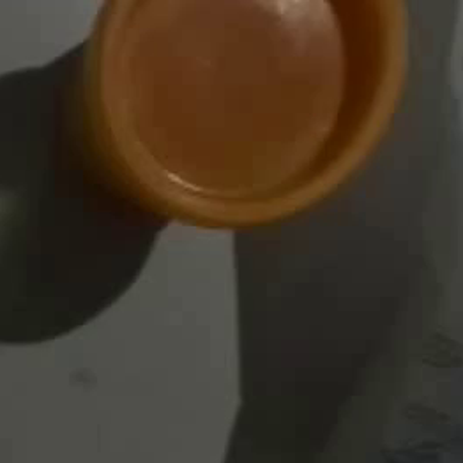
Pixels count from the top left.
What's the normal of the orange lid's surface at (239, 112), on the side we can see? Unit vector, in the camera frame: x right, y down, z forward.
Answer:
x=0.33, y=-0.02, z=-0.94
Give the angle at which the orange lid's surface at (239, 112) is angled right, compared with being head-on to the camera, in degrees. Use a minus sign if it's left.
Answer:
19
